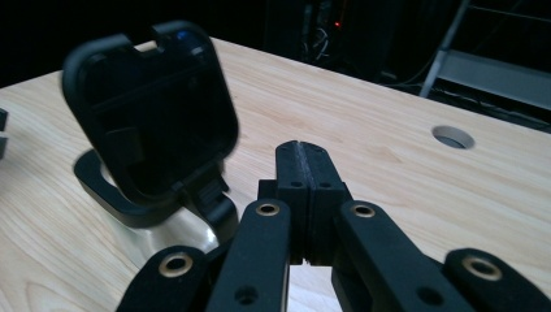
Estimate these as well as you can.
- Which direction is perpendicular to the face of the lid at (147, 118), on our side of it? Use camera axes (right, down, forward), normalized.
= x=0.70, y=0.22, z=-0.69
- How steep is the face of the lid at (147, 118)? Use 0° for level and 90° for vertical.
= 72°
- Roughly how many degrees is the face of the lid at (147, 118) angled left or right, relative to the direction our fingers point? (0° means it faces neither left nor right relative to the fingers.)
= right by 44°
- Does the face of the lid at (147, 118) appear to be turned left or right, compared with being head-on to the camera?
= right
